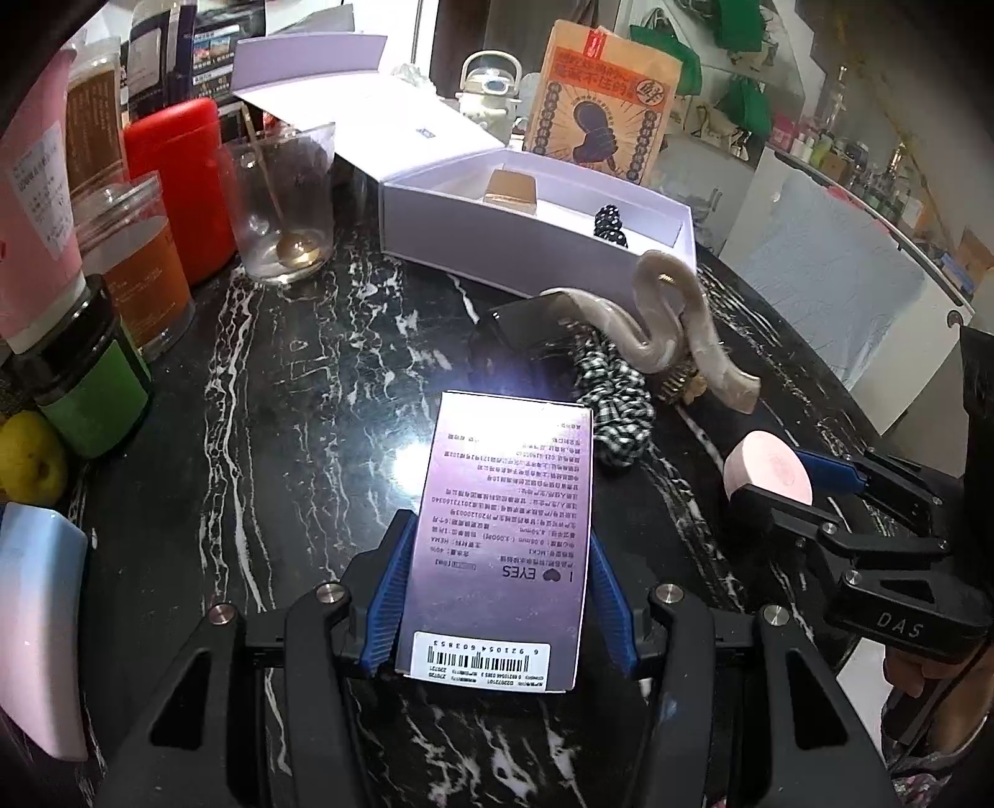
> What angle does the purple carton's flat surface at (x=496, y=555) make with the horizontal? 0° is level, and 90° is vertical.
13°.
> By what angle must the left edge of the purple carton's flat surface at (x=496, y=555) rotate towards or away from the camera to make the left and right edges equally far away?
Turn it away from the camera by 3°.
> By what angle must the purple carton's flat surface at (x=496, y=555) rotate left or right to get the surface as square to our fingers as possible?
Turn it left by 2°.
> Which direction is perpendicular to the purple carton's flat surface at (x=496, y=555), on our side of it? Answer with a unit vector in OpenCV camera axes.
x=0.05, y=-0.48, z=-0.87
